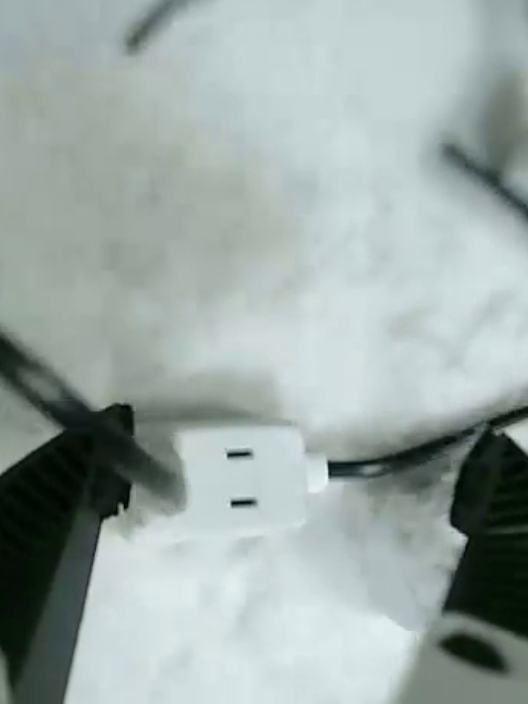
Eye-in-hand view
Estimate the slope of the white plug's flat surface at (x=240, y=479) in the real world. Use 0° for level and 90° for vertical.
8 degrees
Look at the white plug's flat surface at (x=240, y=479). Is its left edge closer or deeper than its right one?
closer
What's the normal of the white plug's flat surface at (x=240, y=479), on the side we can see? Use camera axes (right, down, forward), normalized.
[0.35, -0.13, -0.93]
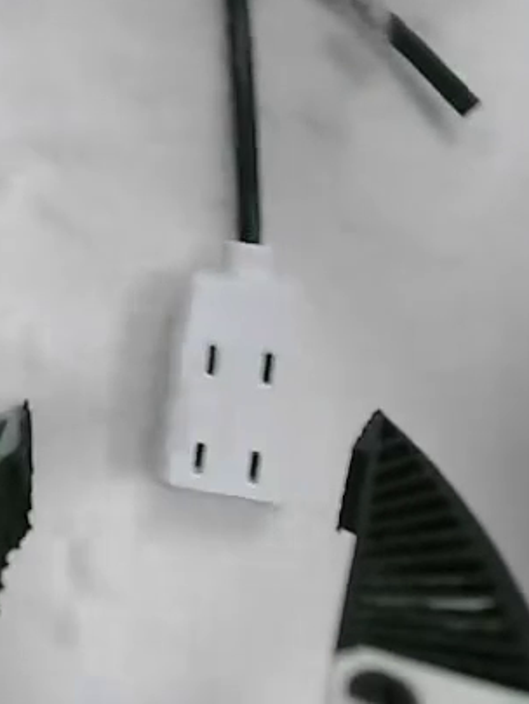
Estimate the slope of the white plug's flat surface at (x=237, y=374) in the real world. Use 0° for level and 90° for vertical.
1 degree
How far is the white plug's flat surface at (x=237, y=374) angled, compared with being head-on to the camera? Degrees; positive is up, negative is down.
-10
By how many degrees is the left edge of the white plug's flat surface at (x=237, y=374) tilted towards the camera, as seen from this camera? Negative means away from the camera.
3
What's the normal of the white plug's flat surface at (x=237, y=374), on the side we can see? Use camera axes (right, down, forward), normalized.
[0.08, 0.14, -0.99]
